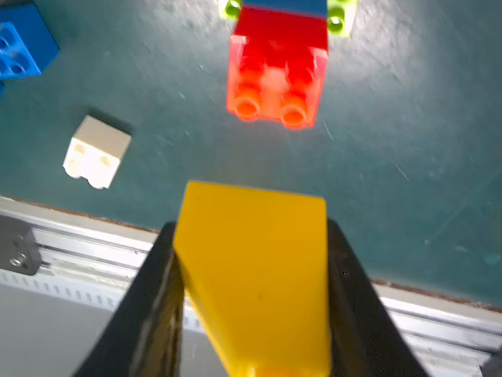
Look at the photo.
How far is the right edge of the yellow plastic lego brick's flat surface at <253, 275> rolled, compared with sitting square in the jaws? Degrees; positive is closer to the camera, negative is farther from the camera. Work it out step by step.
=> Normal (right, down, forward): [0.01, -0.38, -0.93]
Line between the fingertips: [1.00, 0.00, 0.03]
Result: 1
